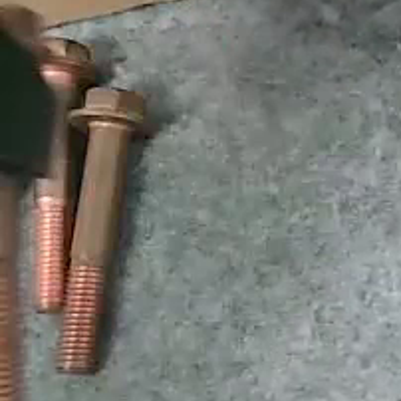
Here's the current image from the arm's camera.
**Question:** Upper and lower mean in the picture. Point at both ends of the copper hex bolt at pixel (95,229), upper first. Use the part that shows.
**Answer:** (115,89) and (75,372)

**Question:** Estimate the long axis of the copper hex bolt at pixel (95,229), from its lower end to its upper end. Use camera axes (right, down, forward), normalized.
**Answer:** x=0.11, y=-0.97, z=0.21

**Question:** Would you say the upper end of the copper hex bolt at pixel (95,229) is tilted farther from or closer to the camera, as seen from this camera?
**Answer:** farther from the camera

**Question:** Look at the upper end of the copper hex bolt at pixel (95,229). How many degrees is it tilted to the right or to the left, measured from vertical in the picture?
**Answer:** to the right by 8°

